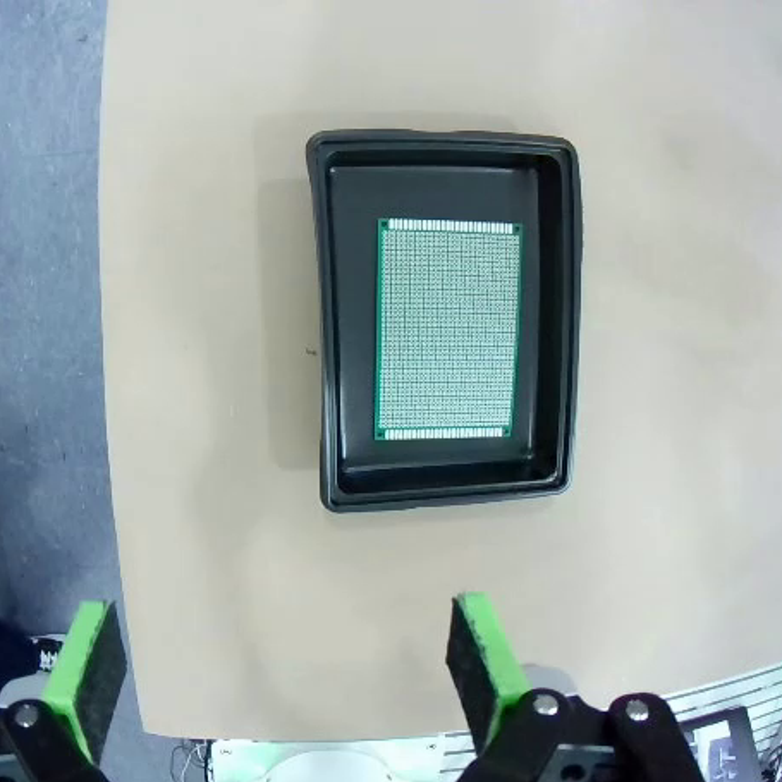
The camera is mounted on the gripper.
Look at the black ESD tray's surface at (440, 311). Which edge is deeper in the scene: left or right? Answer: Right.
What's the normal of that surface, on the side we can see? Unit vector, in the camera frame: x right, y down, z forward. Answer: (0.17, 0.23, -0.96)
